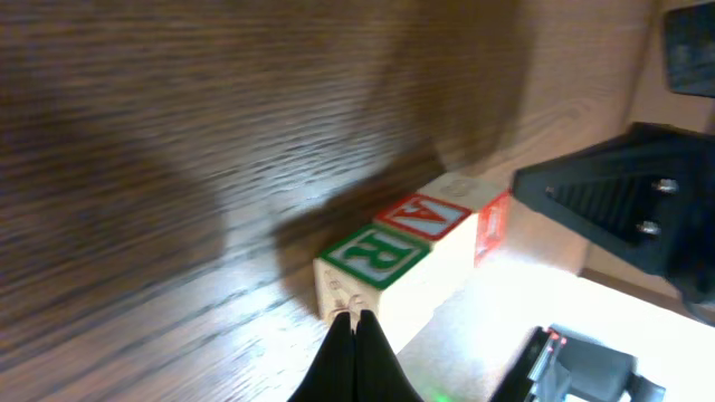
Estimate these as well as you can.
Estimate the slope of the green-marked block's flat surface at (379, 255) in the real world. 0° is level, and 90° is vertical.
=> 88°
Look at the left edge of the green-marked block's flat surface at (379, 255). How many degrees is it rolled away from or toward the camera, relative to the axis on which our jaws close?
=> 4° away
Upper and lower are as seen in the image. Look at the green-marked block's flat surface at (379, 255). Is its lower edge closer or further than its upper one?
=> closer
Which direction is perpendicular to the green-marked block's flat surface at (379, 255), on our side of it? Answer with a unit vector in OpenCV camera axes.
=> x=-0.06, y=-0.87, z=-0.49
